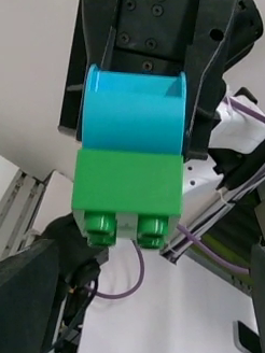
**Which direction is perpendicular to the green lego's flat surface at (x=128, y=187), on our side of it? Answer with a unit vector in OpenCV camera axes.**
[-0.03, -0.44, -0.90]

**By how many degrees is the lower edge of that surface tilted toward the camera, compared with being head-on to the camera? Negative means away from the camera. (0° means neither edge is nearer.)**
25

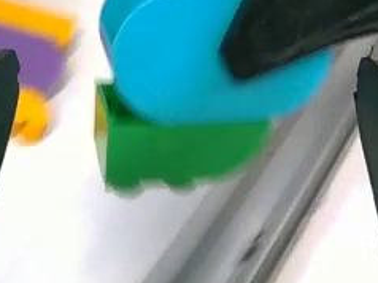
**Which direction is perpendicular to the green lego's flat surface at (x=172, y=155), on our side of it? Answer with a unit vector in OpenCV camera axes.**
[0.23, 0.70, -0.68]

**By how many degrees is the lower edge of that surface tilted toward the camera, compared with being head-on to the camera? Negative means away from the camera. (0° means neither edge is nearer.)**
-47

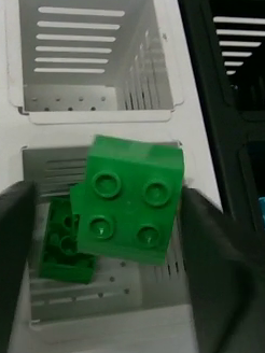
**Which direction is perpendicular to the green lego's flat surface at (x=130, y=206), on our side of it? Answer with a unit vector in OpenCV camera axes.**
[-0.13, 0.18, -0.97]

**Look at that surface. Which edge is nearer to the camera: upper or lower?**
upper

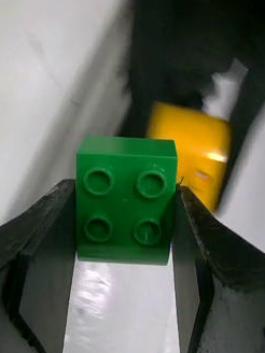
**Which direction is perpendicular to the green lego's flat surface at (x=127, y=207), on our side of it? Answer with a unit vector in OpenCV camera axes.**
[-0.05, 0.32, -0.95]

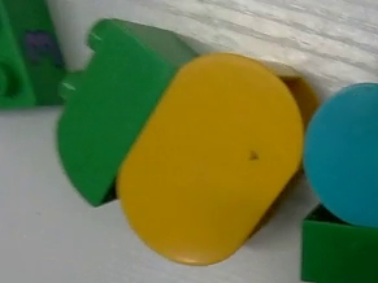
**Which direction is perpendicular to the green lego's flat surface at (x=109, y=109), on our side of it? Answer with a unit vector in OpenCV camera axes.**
[-0.43, 0.09, -0.90]

